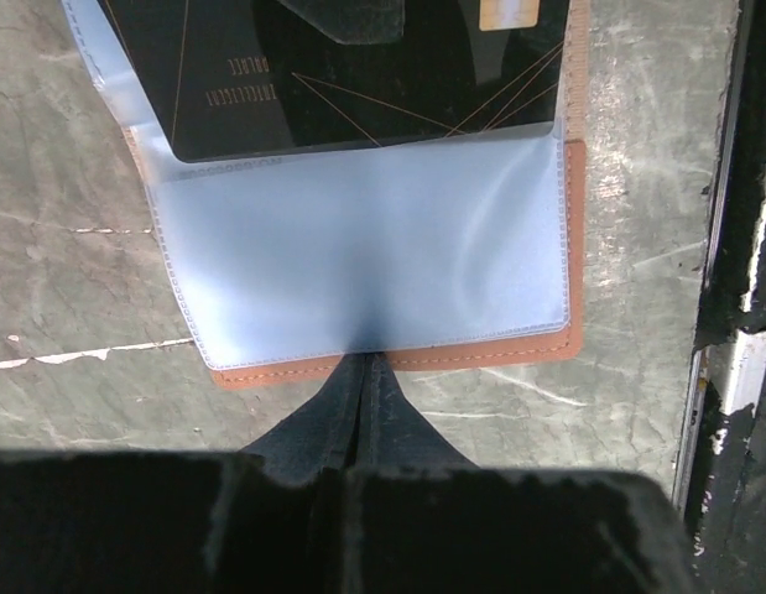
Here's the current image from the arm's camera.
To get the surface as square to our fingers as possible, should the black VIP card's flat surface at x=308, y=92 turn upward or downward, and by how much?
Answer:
Turn it 6° downward
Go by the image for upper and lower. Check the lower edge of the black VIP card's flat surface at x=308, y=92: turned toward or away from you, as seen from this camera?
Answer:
Away from me
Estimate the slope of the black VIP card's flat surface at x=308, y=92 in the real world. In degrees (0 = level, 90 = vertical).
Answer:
16°
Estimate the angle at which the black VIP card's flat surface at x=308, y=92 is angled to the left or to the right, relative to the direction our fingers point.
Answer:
1° to the left
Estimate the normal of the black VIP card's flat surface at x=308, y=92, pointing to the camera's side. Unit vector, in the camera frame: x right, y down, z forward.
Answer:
[-0.04, 0.70, -0.71]
